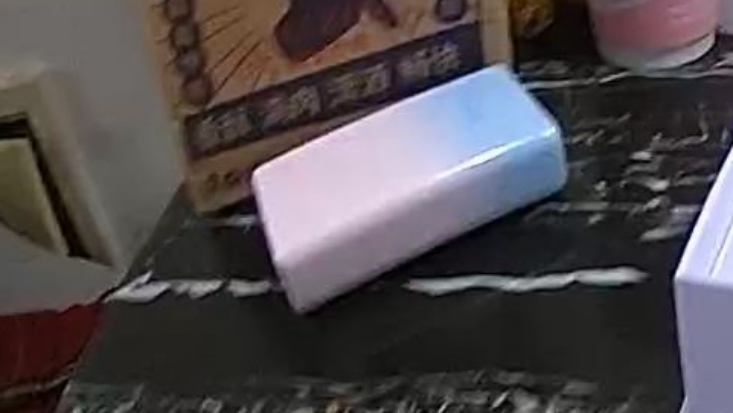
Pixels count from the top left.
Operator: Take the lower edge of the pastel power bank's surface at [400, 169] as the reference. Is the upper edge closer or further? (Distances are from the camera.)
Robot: further
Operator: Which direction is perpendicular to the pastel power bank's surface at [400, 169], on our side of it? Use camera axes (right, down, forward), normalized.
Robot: [-0.27, -0.76, -0.59]
